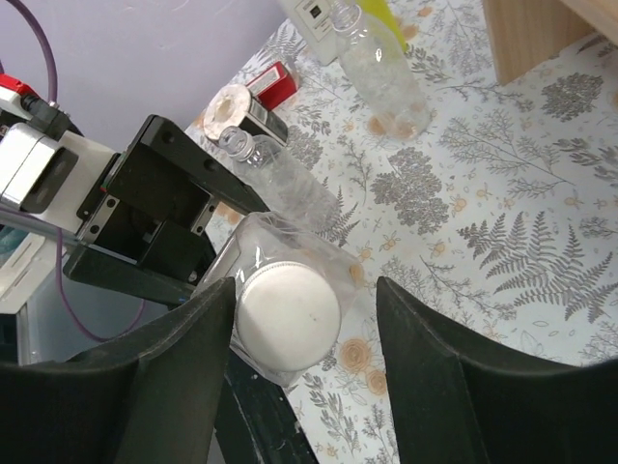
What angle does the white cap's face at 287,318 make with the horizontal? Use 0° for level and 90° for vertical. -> 40 degrees
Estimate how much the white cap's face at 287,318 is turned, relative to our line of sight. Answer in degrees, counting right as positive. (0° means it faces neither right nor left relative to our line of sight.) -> 2
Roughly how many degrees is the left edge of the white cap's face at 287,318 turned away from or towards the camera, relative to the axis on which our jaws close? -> 5 degrees towards the camera
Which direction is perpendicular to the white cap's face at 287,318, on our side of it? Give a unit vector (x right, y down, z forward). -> (0.09, -0.08, -0.99)
